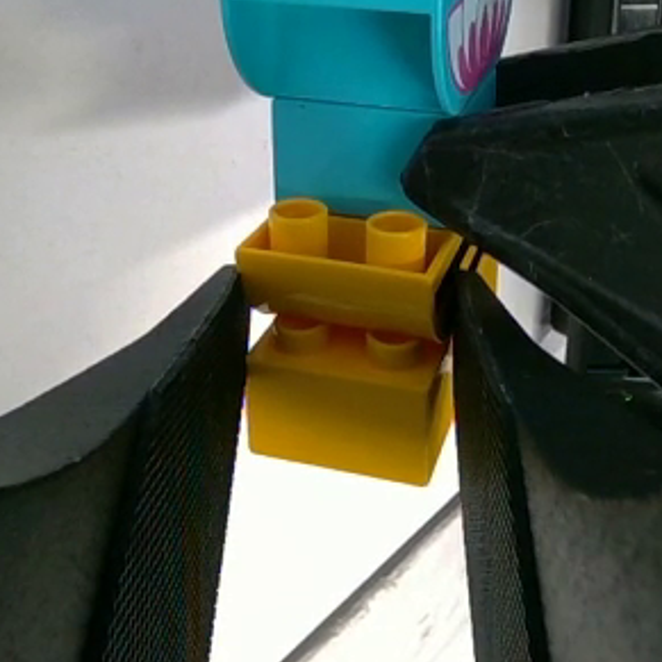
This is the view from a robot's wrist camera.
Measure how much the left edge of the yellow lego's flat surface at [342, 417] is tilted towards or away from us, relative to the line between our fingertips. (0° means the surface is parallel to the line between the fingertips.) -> 13 degrees away from us
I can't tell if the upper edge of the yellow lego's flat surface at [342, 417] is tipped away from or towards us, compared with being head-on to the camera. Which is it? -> towards us
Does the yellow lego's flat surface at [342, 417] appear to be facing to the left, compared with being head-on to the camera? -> yes
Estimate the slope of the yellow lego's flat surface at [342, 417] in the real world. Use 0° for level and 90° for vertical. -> 64 degrees
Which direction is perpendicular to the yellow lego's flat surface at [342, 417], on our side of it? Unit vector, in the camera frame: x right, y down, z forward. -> (-0.28, 0.54, -0.79)
